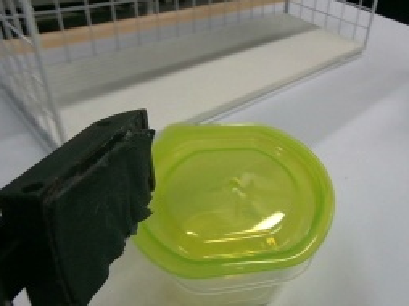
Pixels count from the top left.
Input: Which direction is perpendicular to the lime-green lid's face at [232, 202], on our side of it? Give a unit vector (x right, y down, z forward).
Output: x=-0.01, y=-0.75, z=-0.66
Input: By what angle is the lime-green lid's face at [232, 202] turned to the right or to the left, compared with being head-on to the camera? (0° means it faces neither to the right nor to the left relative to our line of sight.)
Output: to the right by 3°
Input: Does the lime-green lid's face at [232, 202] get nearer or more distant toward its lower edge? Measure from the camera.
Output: nearer
